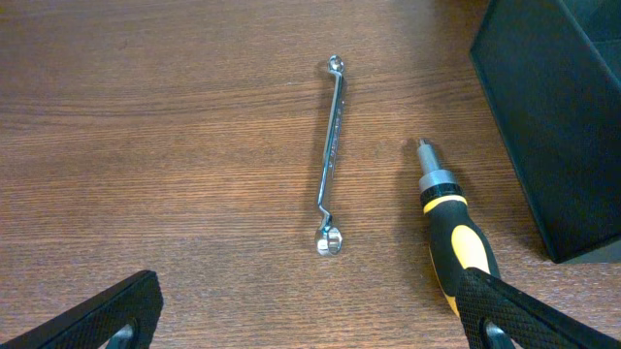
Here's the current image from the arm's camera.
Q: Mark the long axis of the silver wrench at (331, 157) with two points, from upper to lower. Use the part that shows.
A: (342, 55) and (320, 255)
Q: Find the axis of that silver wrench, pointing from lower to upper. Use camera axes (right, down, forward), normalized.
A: x=0.12, y=-0.88, z=0.46
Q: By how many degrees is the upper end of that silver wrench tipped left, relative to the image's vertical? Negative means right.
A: -6
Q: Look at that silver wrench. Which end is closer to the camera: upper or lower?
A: lower
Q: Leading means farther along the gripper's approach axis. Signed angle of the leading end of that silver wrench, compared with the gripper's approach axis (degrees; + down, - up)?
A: -37
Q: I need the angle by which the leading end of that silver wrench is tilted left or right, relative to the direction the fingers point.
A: 8° right
